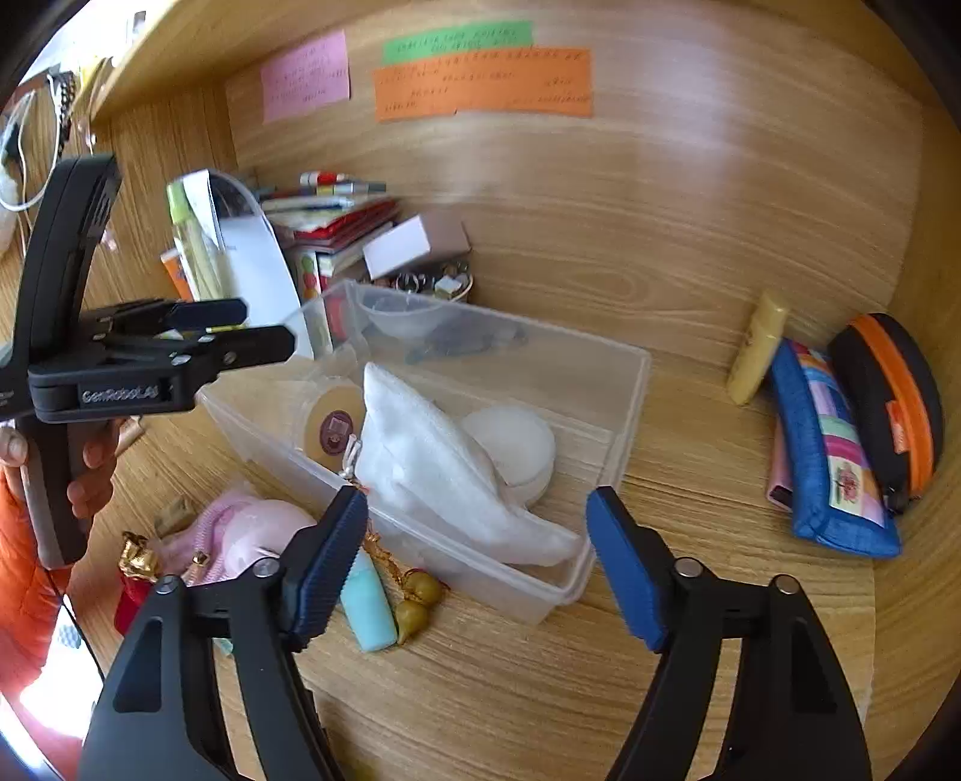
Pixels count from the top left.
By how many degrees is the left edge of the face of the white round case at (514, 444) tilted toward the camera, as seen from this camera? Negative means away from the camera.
0
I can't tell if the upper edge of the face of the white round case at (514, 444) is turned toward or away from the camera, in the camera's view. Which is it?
Away from the camera.
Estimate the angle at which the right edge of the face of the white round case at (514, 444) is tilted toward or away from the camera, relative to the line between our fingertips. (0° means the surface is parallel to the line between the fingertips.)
5 deg toward the camera.
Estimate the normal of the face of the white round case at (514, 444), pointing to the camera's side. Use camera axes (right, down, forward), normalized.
x=-0.07, y=-0.72, z=-0.69
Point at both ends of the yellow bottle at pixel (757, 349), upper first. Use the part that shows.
(777, 295) and (734, 402)
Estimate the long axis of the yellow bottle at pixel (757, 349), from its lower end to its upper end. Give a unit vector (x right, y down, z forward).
x=-0.06, y=-0.74, z=-0.67
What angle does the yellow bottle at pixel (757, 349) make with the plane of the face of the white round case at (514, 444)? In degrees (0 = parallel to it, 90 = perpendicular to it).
88 deg.
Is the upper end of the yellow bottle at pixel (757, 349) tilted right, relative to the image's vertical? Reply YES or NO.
YES
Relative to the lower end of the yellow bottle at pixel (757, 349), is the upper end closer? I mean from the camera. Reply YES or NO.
YES
